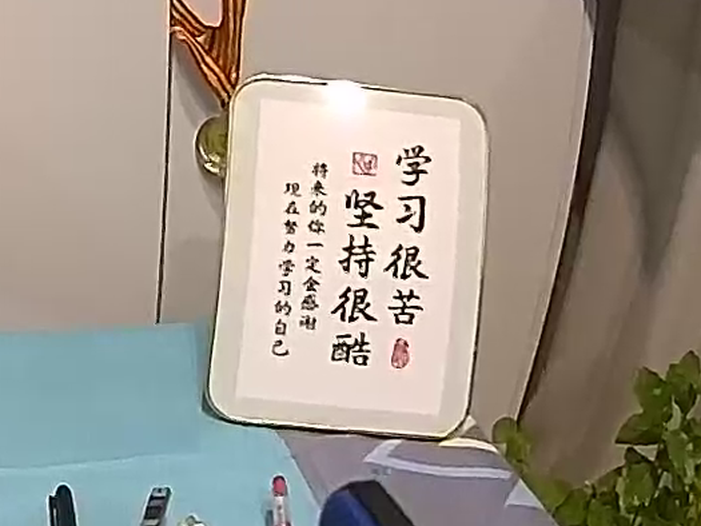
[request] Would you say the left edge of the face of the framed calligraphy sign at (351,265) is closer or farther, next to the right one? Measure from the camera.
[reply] closer
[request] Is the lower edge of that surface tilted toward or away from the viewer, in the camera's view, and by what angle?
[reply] toward the viewer by 3°
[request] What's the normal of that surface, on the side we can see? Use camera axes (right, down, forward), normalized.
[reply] x=0.16, y=-0.05, z=-0.99
